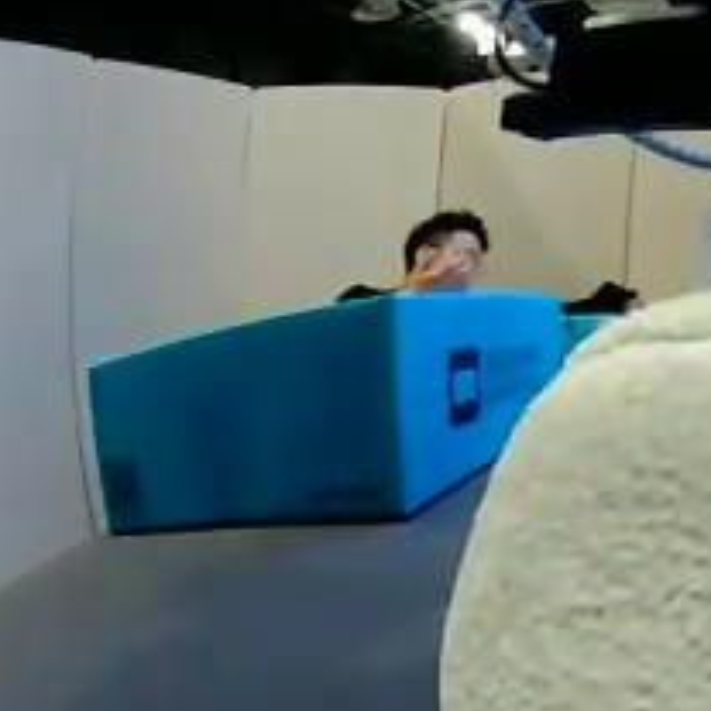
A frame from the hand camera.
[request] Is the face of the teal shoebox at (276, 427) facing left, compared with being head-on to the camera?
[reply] Yes.
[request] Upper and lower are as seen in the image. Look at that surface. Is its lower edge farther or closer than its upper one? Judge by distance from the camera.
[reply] Farther.
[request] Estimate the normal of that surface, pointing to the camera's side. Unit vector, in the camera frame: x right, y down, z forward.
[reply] x=-0.51, y=0.11, z=-0.86
